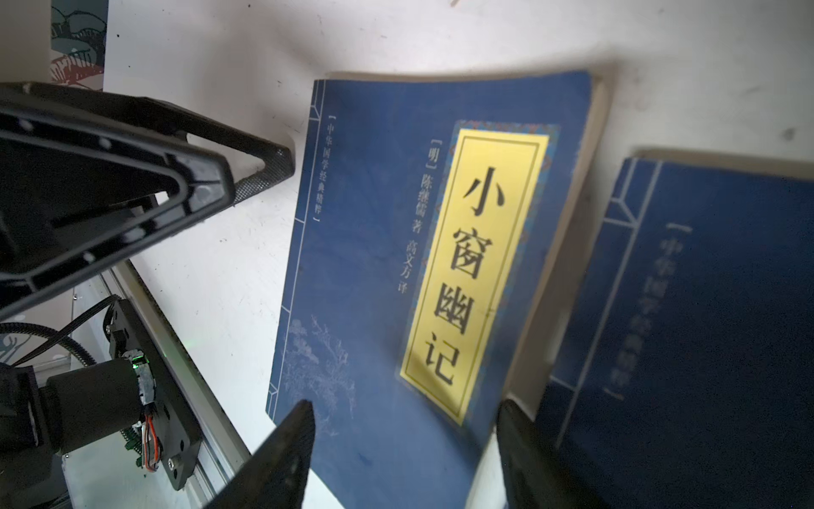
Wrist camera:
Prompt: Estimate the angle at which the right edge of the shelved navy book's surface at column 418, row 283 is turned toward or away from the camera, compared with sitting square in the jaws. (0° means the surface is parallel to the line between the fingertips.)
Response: toward by 36°

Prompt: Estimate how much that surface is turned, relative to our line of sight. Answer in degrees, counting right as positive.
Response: -34

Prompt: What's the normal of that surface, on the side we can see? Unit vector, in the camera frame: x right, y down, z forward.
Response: (-0.58, 0.06, -0.81)

